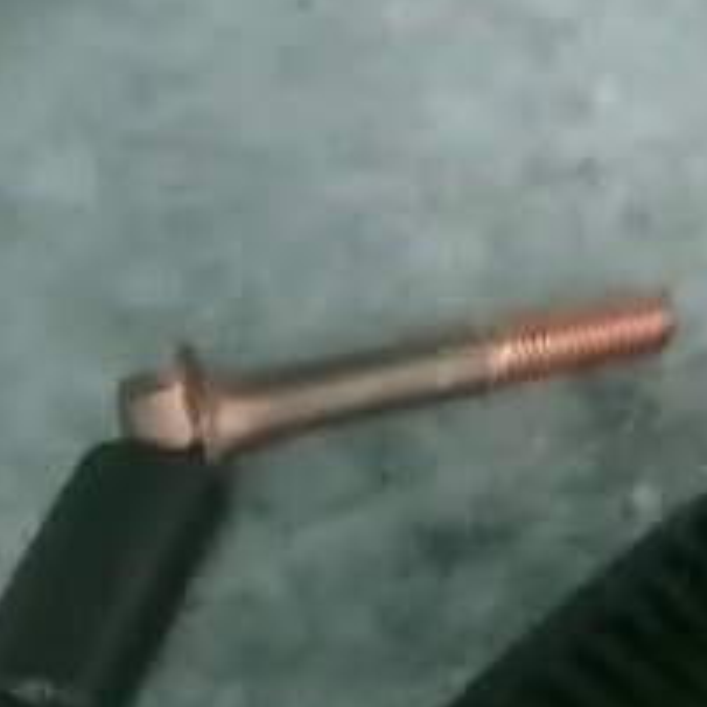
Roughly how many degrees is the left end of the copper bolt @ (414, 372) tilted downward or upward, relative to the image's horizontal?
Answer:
down by 12°
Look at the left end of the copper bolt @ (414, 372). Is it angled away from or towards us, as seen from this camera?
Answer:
towards
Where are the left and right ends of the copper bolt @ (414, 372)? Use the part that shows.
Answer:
(121, 435) and (673, 316)
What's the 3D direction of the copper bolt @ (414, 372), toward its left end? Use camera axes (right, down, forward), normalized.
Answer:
(-0.95, 0.19, -0.24)
